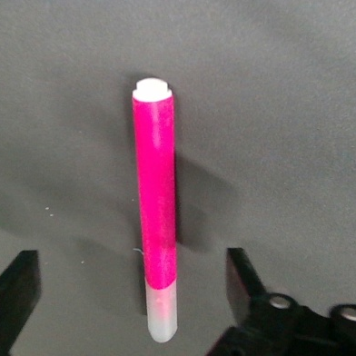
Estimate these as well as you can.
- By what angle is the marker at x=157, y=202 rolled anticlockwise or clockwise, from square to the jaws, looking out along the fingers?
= 1 degree anticlockwise
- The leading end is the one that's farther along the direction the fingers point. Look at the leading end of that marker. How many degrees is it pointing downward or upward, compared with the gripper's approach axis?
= 71 degrees downward
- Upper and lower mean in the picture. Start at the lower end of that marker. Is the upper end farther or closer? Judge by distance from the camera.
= Closer
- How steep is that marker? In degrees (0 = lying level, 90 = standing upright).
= 2 degrees
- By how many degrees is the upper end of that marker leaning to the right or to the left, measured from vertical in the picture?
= 2 degrees to the left
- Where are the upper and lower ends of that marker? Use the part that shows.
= x=151, y=78 and x=163, y=342
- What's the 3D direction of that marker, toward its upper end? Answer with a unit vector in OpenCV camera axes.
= [-0.01, -0.86, -0.51]
